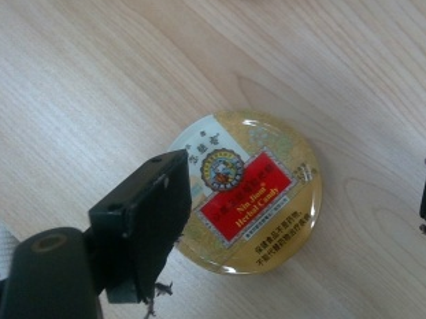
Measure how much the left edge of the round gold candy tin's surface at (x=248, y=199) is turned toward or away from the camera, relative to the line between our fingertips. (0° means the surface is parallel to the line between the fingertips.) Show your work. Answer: Normal (right, down, forward): (-0.12, -0.08, -0.99)
Line between the fingertips: (0.98, 0.01, -0.20)
Result: Toward by 5°
